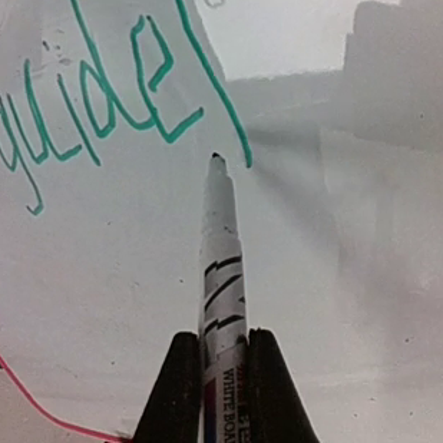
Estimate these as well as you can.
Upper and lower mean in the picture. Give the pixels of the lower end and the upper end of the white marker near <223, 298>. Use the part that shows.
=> <226, 442> and <220, 153>
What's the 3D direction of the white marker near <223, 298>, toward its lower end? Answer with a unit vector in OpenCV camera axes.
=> [0.01, 0.68, -0.73]
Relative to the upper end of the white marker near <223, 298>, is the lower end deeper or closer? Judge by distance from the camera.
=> closer
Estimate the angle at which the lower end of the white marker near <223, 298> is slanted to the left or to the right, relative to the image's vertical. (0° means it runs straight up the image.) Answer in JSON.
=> {"direction": "right", "degrees": 1}
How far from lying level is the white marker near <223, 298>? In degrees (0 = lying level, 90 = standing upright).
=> 20 degrees
